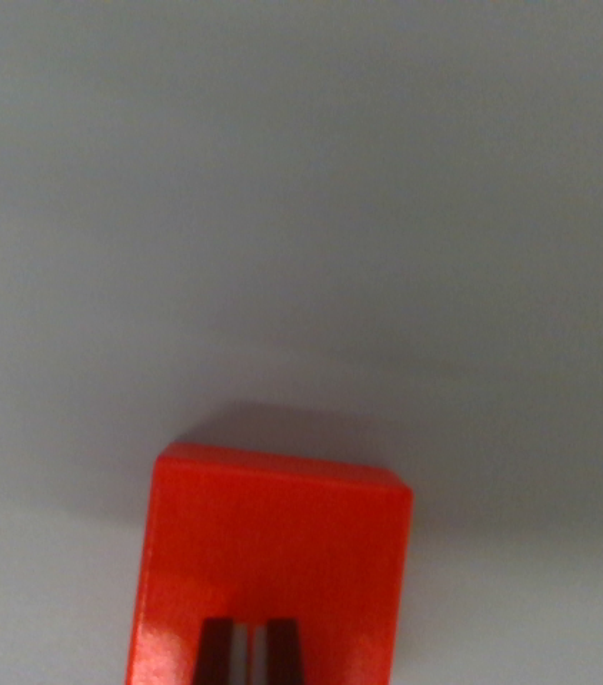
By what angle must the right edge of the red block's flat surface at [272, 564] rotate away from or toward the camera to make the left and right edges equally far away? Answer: 0°
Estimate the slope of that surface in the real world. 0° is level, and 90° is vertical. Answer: 1°
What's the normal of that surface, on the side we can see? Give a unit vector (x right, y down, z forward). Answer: x=0.04, y=0.00, z=-1.00
